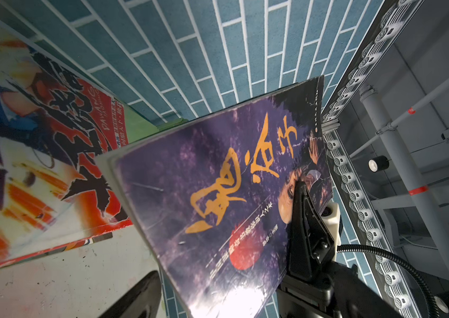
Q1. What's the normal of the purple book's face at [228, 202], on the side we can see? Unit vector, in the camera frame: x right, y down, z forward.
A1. [0.64, -0.07, -0.77]

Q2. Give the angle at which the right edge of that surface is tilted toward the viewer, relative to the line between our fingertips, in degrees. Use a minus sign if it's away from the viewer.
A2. -46

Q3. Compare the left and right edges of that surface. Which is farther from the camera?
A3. right

